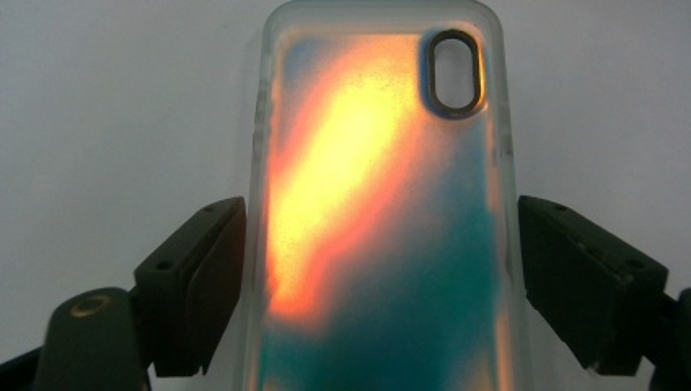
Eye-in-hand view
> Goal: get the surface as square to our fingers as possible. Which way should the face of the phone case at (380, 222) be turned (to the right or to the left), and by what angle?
turn it right by 4 deg
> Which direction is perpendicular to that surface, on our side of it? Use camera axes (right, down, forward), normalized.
(-0.06, -0.19, -0.98)
